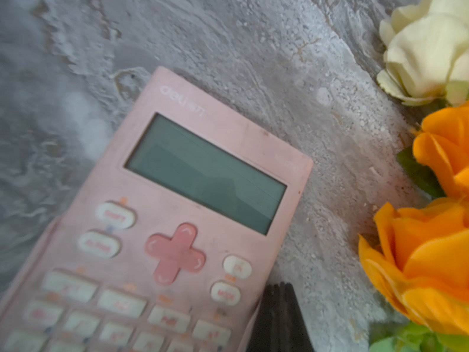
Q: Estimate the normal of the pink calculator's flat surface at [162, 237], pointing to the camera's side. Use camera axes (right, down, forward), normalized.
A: (0.05, -0.14, -0.99)
